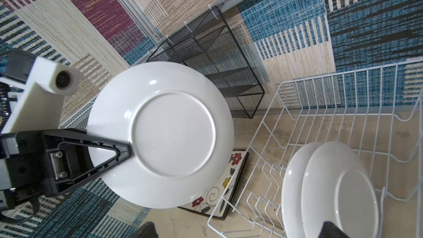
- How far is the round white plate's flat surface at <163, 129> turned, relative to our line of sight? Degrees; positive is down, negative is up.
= -1
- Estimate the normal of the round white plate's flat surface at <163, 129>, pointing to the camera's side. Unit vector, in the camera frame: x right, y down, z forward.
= [0.15, -0.07, -0.99]
